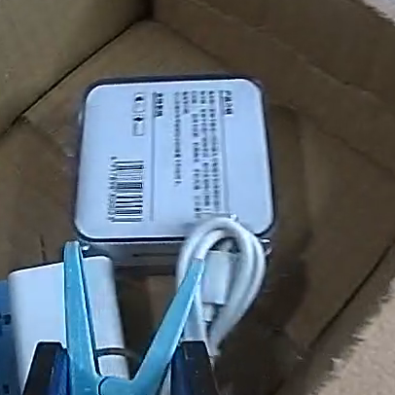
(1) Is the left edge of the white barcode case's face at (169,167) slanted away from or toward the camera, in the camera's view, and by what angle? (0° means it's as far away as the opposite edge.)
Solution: 4° away
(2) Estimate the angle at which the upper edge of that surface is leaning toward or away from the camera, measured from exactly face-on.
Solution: 32° away
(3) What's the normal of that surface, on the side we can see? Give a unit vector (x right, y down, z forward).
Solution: (-0.02, -0.48, -0.88)
